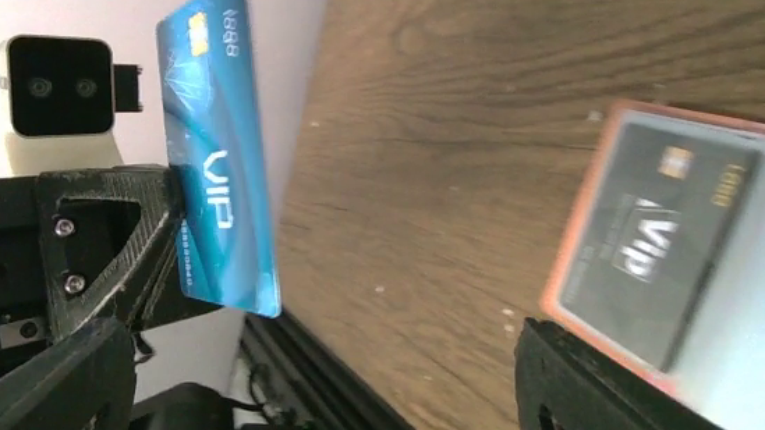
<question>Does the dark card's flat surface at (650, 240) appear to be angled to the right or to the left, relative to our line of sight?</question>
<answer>to the left</answer>
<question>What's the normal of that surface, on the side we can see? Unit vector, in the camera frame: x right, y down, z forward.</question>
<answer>x=-0.87, y=-0.15, z=-0.47</answer>
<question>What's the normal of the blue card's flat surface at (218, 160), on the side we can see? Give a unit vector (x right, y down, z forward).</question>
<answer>x=-0.69, y=0.14, z=-0.71</answer>
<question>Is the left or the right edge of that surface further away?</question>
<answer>the left edge</answer>
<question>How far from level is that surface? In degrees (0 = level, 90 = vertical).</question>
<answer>25°</answer>
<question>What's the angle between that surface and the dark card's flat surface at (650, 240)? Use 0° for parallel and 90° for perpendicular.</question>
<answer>24°</answer>
